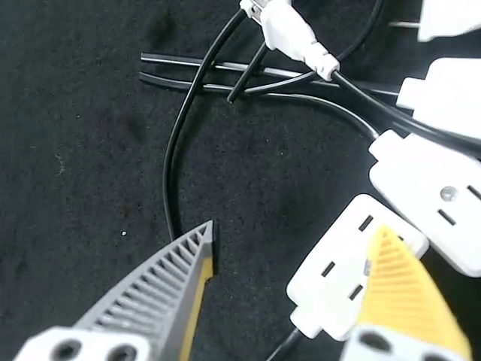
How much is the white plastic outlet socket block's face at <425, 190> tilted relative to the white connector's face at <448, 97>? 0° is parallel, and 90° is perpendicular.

3°

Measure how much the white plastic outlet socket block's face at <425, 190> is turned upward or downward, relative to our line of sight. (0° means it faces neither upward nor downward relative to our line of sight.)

up by 6°

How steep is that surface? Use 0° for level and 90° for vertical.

2°

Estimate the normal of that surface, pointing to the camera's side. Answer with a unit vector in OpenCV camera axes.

(-0.33, -0.13, -0.94)

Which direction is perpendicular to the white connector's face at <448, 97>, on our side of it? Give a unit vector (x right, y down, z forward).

(-0.37, -0.14, -0.92)

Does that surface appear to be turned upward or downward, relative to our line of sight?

up

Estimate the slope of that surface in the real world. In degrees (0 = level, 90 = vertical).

4°

